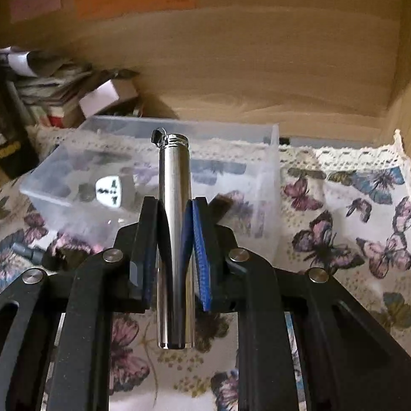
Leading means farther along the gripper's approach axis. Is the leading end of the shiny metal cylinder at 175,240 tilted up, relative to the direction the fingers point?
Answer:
yes
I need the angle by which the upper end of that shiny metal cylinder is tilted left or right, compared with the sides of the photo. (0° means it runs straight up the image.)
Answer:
left by 1°
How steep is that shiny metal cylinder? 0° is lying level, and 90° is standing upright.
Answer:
19°
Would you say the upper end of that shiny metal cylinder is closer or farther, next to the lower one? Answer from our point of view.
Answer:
farther
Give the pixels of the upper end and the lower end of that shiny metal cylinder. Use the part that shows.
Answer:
173,129 and 177,349
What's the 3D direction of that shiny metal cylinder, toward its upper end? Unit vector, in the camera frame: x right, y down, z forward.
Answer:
x=-0.07, y=-0.92, z=0.37
